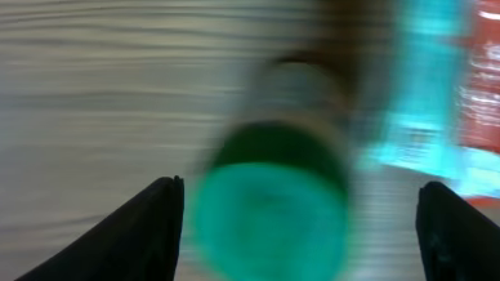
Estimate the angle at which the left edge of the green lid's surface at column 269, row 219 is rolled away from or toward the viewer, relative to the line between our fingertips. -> away from the viewer by 8 degrees
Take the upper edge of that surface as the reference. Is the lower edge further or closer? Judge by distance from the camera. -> further
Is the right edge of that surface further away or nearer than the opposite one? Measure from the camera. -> nearer
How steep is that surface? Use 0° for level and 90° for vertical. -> 13 degrees
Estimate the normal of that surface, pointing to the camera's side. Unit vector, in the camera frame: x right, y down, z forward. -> (-0.26, 0.37, -0.89)
